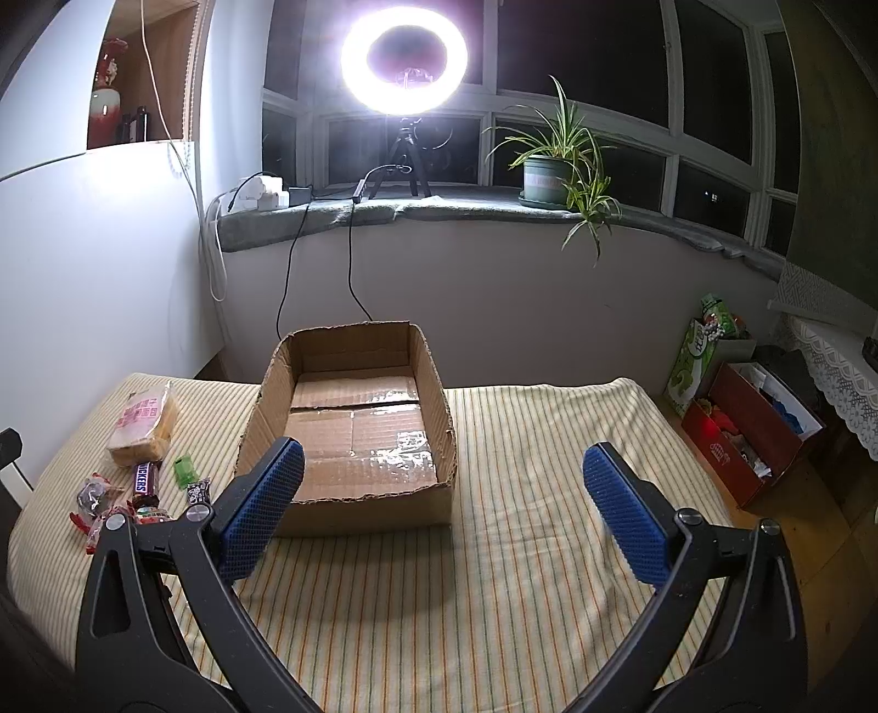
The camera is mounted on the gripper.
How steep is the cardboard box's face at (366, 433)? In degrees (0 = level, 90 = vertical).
1°

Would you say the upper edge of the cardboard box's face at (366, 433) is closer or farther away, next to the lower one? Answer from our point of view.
farther away

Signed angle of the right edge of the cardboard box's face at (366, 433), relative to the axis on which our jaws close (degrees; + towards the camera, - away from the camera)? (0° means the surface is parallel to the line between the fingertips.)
0

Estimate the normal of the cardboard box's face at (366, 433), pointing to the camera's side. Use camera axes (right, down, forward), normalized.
(0.00, -0.85, -0.52)

